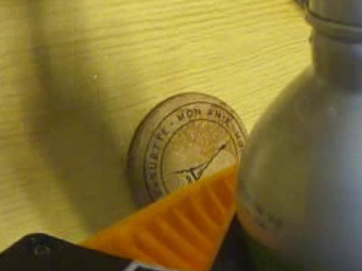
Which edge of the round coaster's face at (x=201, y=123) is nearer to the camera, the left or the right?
Left
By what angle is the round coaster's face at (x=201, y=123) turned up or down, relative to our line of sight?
0 degrees
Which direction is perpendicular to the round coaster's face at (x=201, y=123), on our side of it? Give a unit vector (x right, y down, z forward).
(0.61, 0.02, -0.79)
